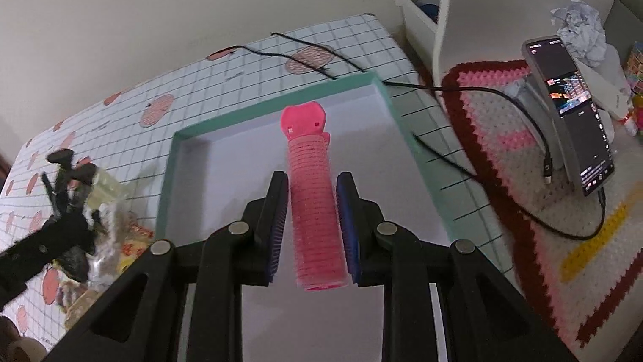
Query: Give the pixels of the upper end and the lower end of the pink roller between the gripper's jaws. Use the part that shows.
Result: column 301, row 102 and column 323, row 289
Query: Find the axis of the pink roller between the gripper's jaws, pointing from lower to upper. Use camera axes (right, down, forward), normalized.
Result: (-0.12, -0.88, 0.47)
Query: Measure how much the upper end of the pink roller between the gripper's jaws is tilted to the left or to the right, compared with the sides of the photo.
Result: 7° left
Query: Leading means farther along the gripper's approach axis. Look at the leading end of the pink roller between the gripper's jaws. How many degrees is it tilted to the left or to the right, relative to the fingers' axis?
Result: 6° left
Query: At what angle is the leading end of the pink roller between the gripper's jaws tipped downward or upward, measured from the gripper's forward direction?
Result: 31° up
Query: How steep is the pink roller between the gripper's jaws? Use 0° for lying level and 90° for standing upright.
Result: 3°
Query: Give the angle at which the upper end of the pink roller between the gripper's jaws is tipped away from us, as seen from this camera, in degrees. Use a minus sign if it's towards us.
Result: 28
